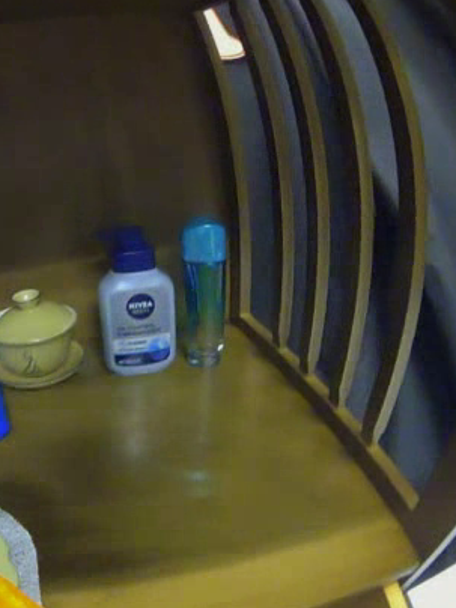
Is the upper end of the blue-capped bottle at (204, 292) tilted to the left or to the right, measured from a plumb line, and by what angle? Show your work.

Ends: upper (203, 218); lower (200, 365)
Axis, lower to upper (right, down, forward): x=0.07, y=-0.88, z=-0.48
Up: x=0.04, y=-0.91, z=-0.42
Result: right by 1°

